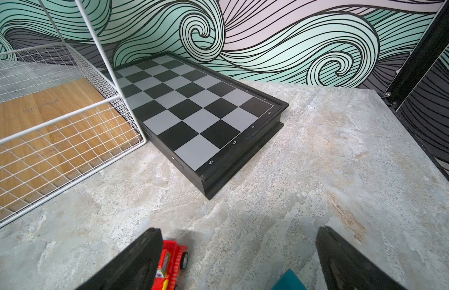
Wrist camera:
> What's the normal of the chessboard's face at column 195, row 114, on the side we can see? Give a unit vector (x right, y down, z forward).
x=-0.05, y=-0.70, z=-0.72
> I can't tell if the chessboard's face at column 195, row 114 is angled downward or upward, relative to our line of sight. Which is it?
Upward.
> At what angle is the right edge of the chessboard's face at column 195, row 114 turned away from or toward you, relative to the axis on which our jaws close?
0°.
